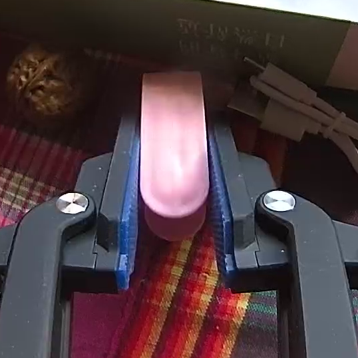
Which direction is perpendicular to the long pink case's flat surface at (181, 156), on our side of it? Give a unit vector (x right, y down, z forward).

(-0.01, -0.37, -0.93)

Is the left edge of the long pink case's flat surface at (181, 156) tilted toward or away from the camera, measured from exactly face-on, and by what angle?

0°

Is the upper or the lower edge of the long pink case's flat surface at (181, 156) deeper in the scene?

the upper edge

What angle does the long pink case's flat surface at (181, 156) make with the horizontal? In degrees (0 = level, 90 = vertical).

6°

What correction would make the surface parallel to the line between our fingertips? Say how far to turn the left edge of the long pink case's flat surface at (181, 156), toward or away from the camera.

turn it 2° toward the camera

